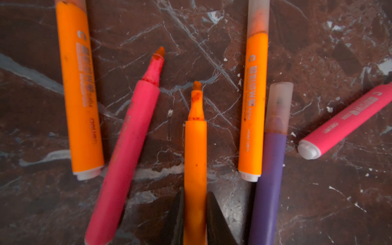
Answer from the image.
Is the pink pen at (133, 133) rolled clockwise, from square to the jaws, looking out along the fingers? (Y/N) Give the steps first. Ends: upper (161, 46); lower (96, 244)
Axis, lower to upper (right, down, forward): (0.30, -0.95, 0.09)
Fingers: (-0.02, -0.45, 0.89)
Result: Y
